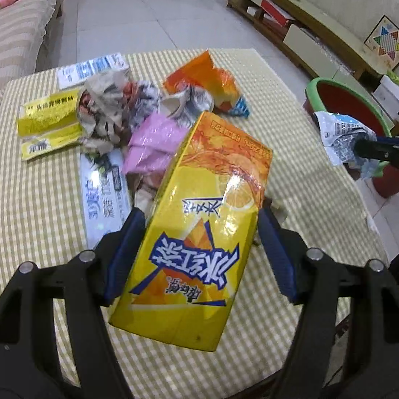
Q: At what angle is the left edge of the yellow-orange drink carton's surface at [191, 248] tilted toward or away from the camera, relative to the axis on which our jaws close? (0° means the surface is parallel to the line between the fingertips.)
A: 15° toward the camera
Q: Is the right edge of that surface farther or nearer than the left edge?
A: Farther
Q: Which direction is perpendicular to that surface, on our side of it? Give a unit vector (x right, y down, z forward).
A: (0.26, -0.30, -0.92)
